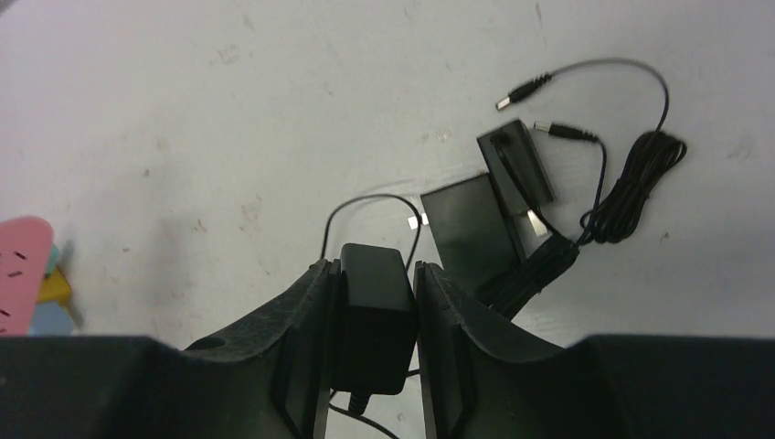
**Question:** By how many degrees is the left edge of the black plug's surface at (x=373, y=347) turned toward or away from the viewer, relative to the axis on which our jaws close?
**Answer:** 7 degrees toward the viewer

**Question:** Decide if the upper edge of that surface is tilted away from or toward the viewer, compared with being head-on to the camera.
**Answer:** toward the viewer

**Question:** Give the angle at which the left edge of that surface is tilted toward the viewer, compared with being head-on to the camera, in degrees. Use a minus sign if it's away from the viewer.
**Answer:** 7

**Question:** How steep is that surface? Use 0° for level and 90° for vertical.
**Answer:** 36 degrees

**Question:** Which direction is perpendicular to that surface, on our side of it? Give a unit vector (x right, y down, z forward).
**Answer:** x=0.13, y=0.28, z=-0.95

